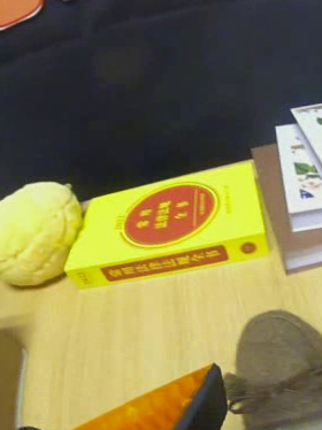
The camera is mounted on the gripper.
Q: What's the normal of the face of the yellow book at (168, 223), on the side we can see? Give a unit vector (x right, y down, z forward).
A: [-0.33, -0.76, -0.57]
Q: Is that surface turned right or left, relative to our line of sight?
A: Left
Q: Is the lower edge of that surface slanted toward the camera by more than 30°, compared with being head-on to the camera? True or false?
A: True
